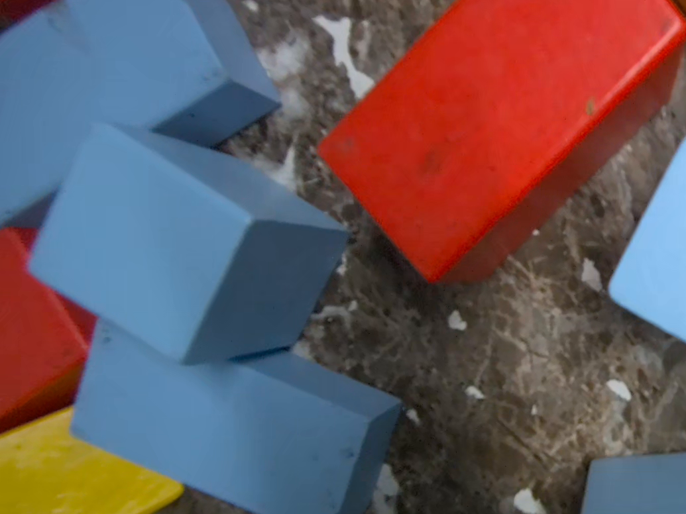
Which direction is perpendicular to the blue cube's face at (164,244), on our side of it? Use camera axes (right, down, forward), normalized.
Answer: (-0.53, -0.01, -0.85)
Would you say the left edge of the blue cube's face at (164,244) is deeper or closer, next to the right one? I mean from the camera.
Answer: Deeper.
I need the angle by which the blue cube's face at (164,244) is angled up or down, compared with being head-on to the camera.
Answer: Up by 1 deg.
